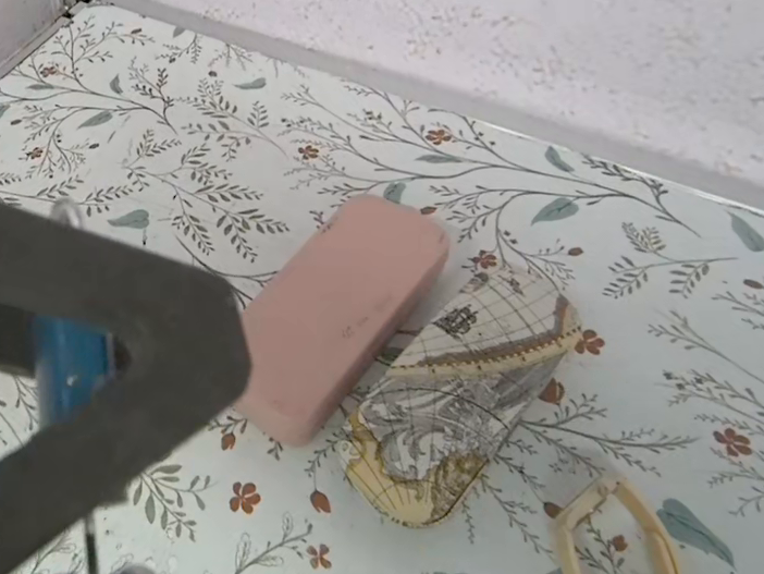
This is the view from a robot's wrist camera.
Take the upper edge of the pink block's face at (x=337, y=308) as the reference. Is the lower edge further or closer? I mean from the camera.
closer
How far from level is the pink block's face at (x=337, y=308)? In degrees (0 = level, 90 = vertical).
1°
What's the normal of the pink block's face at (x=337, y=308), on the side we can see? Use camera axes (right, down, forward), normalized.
x=0.08, y=-0.62, z=-0.78
